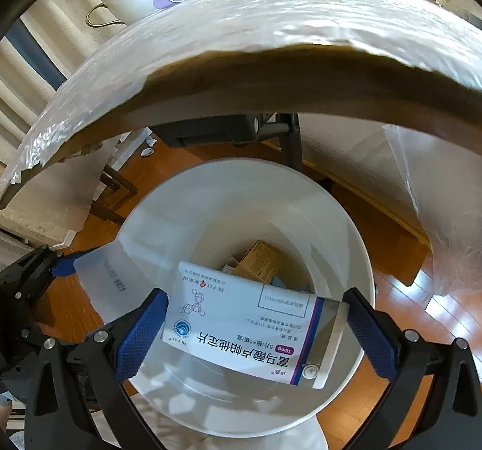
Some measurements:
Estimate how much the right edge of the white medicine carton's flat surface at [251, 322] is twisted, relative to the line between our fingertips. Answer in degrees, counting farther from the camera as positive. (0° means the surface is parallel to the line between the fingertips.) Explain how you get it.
Normal (right, down, forward): (-0.19, -0.34, -0.92)
Line between the fingertips: (1.00, 0.00, -0.07)
Result: -7
